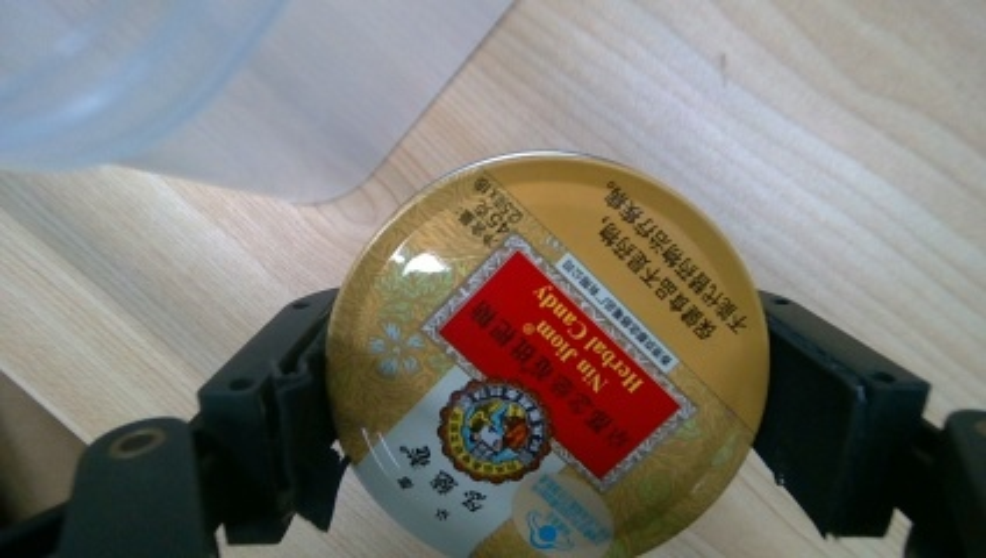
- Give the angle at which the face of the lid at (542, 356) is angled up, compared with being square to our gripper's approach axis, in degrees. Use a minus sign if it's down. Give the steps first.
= Normal (right, down, forward): (0.00, 0.09, -1.00)
Fingers: (-0.01, -0.31, 0.95)
Result: 13
